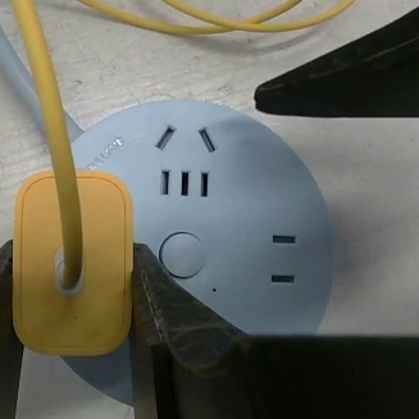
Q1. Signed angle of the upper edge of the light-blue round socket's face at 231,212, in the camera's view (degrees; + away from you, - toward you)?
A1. 2

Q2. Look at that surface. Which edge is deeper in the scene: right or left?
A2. The right edge.

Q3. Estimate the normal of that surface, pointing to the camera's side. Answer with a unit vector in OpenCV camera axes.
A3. x=0.23, y=-0.03, z=-0.97

